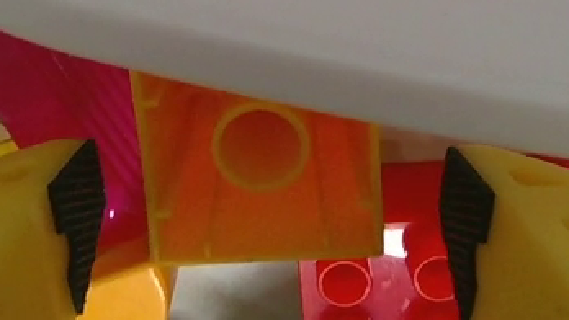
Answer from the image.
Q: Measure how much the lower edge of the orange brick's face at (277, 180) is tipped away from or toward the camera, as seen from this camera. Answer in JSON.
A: {"direction": "away", "degrees": 23}
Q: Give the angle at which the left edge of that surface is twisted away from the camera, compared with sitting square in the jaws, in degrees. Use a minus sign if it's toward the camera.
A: 0
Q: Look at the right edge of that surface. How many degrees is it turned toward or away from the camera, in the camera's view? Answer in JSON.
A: {"direction": "none", "degrees": 0}
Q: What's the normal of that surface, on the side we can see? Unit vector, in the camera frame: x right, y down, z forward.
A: [0.01, 0.36, -0.93]
